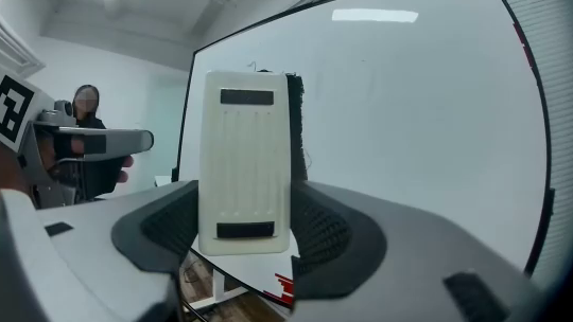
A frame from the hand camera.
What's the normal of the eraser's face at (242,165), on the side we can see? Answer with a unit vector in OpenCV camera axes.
[0.31, 0.05, -0.95]
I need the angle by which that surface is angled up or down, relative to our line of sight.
5 degrees down
